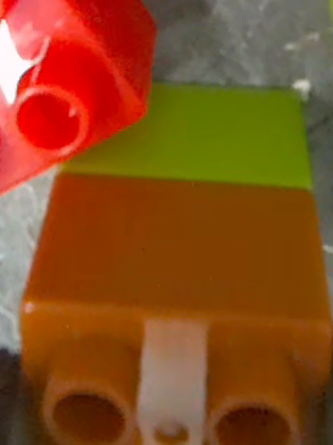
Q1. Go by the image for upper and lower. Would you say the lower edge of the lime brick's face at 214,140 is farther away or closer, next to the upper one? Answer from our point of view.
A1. closer

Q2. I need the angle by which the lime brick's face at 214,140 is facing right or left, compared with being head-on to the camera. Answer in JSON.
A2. {"direction": "right", "degrees": 5}

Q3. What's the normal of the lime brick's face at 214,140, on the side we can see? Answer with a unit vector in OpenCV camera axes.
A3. x=0.02, y=-0.72, z=-0.69

